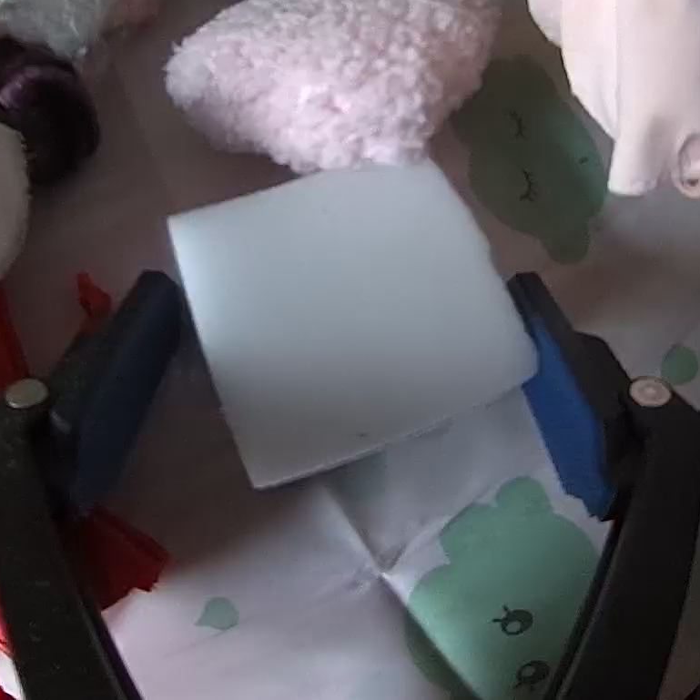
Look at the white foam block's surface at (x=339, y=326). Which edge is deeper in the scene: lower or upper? the upper edge
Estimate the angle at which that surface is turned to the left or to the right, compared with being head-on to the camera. 2° to the left
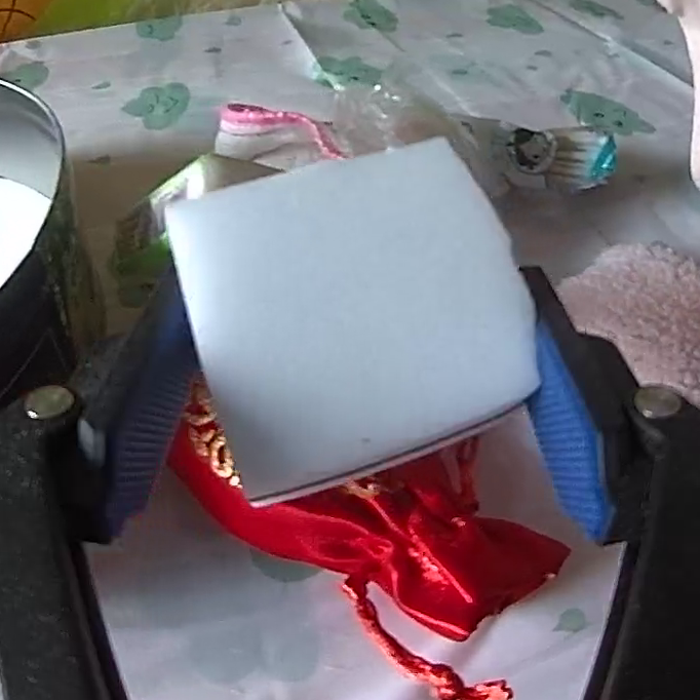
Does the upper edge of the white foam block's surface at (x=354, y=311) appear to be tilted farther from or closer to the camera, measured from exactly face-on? farther from the camera
